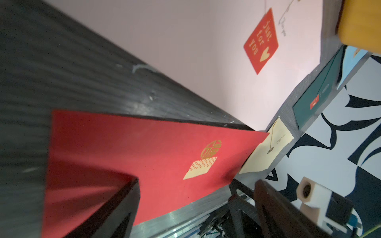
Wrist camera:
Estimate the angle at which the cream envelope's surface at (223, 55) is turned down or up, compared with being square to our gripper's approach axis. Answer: 11° down.
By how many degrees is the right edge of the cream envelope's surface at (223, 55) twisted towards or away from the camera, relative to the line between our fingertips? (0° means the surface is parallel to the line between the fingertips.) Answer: 32° away from the camera.
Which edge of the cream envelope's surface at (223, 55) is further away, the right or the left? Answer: The right edge.
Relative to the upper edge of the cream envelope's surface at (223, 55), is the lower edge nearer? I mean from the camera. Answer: No.
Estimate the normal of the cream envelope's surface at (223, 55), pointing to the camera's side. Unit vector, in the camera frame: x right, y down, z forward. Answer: x=0.52, y=0.54, z=-0.67
